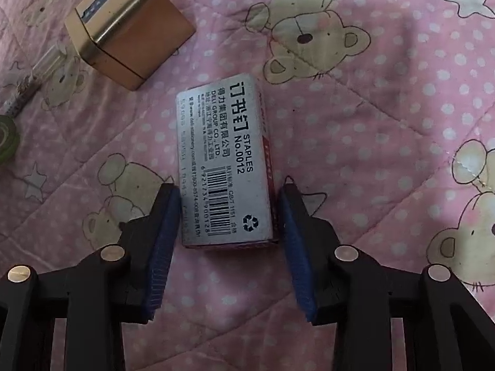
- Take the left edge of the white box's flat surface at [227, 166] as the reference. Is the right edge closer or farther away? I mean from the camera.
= Closer.
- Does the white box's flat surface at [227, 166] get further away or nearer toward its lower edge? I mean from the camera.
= Nearer.
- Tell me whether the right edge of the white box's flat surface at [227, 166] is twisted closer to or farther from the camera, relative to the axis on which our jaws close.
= Closer.
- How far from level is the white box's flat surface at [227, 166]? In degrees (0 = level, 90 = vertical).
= 3 deg.
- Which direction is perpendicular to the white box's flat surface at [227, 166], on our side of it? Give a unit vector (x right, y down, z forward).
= [-0.29, -0.17, -0.94]
